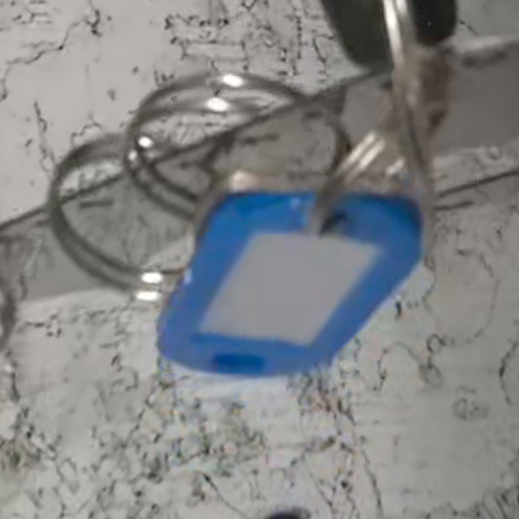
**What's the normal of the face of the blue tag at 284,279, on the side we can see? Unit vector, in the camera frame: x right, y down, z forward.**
x=-0.04, y=0.89, z=-0.45

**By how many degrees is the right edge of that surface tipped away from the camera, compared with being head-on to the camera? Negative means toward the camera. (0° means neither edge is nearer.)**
-4

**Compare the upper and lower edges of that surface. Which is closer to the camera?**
the upper edge

